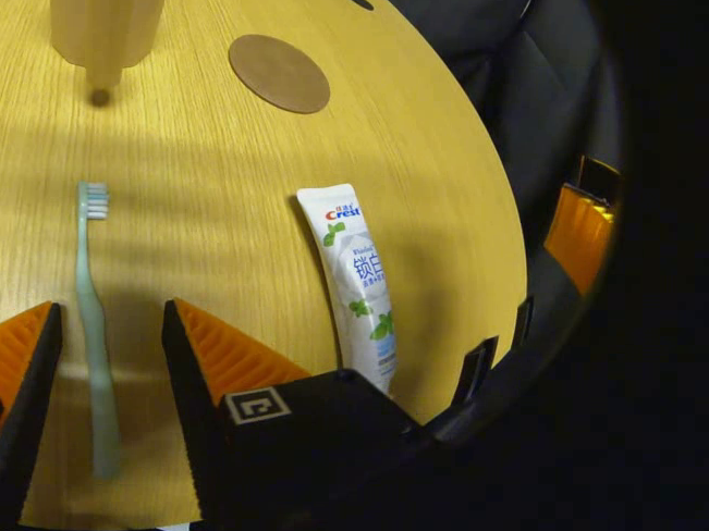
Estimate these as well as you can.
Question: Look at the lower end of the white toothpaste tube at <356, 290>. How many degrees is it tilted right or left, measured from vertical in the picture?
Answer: Right by 10 degrees.

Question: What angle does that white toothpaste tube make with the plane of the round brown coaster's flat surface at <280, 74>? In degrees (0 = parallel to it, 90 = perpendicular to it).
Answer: 2 degrees.

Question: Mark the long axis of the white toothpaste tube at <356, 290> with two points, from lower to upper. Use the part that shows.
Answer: <364, 401> and <325, 180>

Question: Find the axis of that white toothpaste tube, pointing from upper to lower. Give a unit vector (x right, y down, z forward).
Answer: [0.25, 0.97, -0.03]

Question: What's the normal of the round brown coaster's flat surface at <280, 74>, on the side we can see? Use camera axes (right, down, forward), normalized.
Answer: [0.70, -0.16, -0.69]

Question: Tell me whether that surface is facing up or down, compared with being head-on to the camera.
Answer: Up.

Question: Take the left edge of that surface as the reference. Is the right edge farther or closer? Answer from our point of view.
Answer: Farther.

